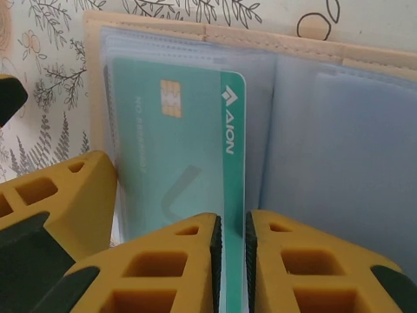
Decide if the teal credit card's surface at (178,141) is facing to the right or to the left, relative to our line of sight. To the left.
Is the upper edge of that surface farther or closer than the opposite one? Closer.
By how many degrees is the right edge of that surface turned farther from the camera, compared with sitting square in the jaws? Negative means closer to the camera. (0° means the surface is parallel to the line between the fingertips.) -32
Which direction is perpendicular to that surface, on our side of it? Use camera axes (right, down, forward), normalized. x=-0.58, y=0.28, z=-0.76
